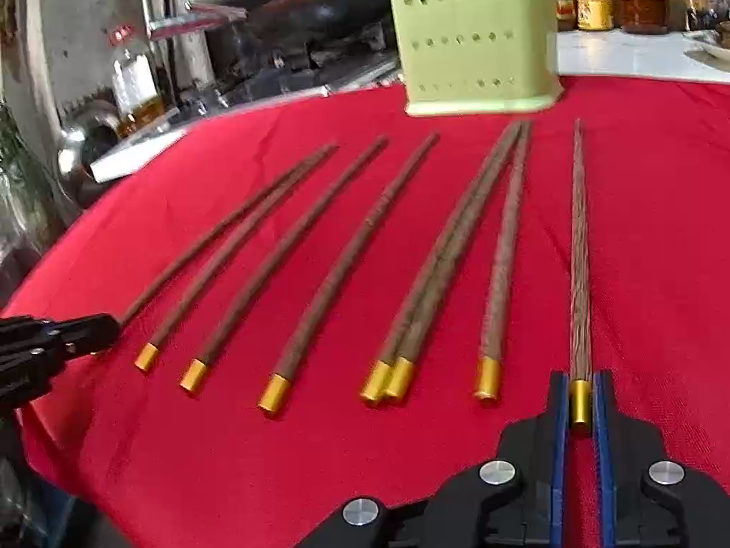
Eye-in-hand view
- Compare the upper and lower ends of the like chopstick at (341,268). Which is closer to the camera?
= Lower.
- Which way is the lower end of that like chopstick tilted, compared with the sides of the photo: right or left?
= Left.
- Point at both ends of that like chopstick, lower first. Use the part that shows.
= (264,413) and (436,134)
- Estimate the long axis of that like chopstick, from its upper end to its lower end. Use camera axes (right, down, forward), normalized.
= [-0.37, 0.64, -0.67]
